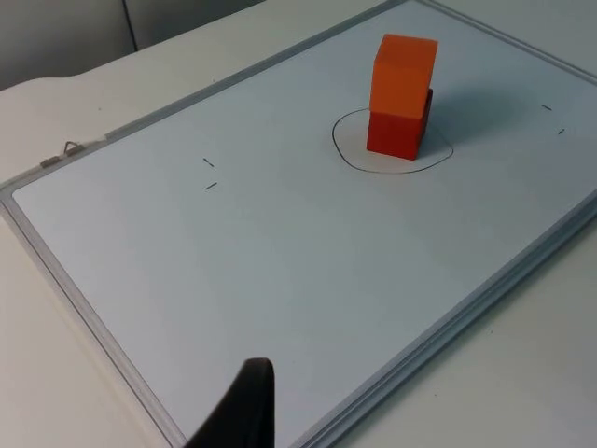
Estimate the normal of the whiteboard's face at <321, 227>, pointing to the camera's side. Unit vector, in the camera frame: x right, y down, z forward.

[-0.03, -0.68, -0.74]

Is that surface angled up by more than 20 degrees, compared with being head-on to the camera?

Yes

